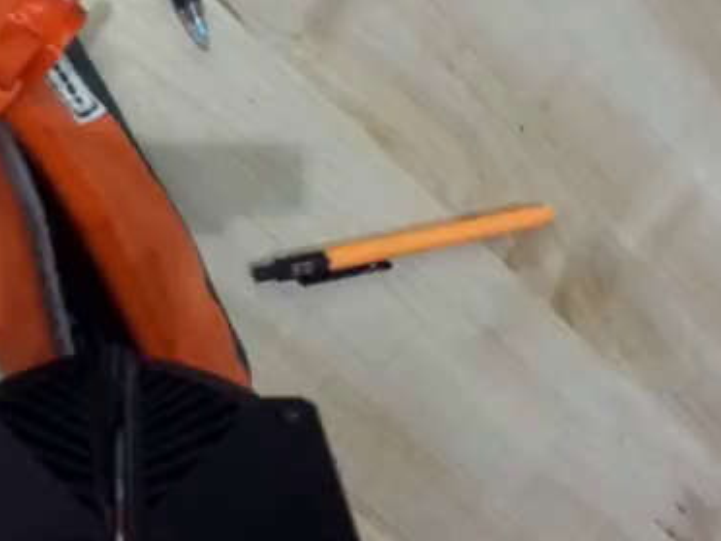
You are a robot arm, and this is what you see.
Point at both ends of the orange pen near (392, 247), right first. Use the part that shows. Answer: (553, 209) and (253, 280)
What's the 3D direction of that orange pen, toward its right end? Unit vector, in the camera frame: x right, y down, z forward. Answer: [0.87, -0.21, 0.45]
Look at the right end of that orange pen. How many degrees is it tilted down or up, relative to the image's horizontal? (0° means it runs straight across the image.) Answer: Up by 13°
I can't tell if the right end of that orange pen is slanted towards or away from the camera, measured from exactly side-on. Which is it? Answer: Away
